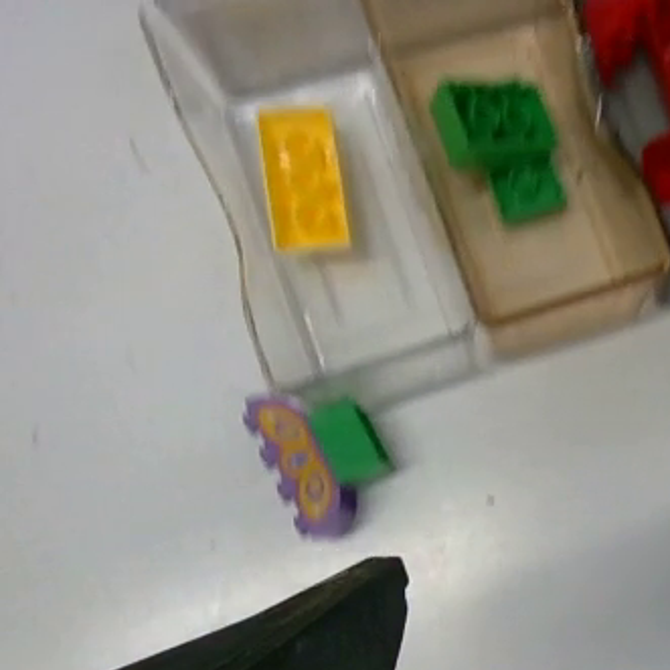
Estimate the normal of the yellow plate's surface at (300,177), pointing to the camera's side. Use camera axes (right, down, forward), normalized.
[-0.21, -0.27, -0.94]
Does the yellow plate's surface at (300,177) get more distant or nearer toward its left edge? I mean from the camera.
more distant
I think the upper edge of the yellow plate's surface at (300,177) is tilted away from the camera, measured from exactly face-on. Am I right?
yes
